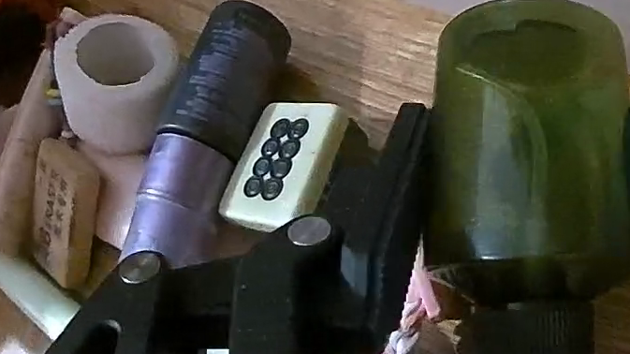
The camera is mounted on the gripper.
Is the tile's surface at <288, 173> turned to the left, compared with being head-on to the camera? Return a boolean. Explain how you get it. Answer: Normal (right, down, forward): [-0.48, -0.49, -0.72]
Result: True
